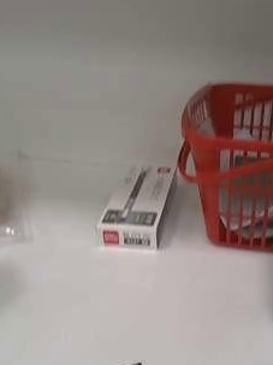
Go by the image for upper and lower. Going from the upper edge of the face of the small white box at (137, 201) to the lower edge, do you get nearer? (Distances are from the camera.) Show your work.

Normal (right, down, forward): [-0.05, -0.90, -0.43]
Result: yes

